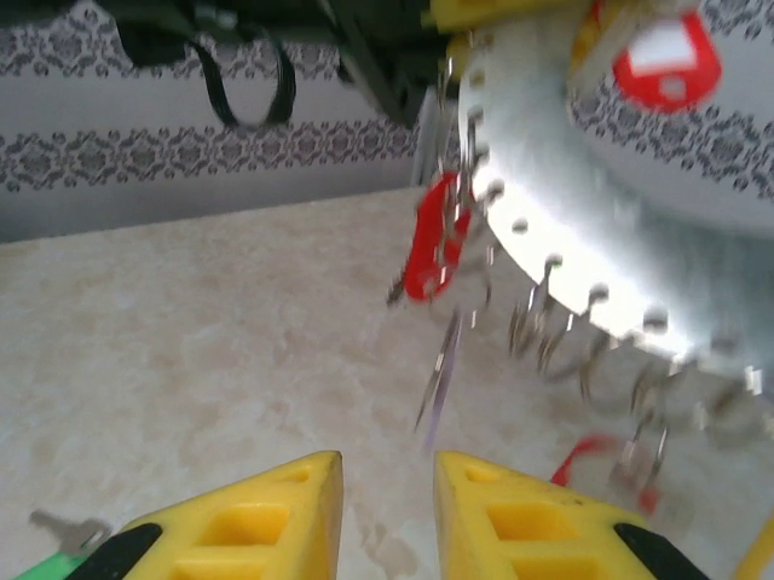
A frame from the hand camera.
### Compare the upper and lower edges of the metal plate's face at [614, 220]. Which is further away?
the upper edge

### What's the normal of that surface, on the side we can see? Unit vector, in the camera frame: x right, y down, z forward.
x=-0.42, y=-0.27, z=-0.87

